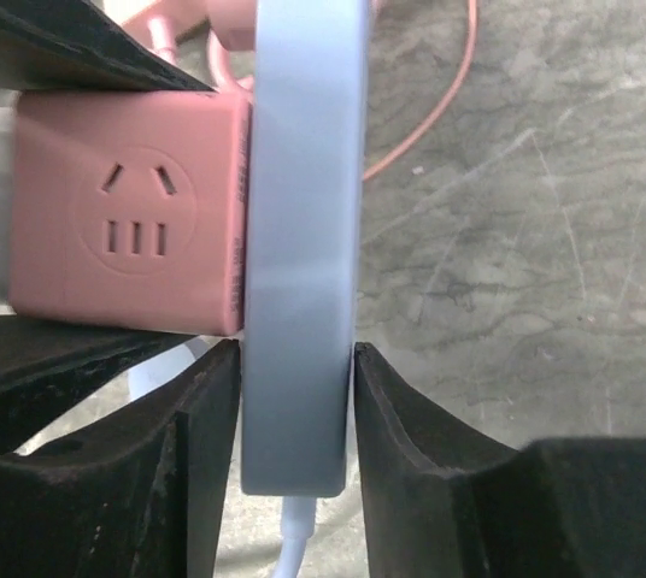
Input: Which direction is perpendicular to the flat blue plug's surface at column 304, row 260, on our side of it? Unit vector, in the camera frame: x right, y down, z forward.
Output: x=-0.02, y=0.09, z=-1.00
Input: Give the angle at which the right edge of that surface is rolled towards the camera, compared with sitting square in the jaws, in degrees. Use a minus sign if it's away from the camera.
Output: 1
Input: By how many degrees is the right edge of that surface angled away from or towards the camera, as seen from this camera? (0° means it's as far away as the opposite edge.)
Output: 3° towards
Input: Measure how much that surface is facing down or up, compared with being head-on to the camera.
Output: 2° down
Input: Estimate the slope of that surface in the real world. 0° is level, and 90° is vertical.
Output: 23°
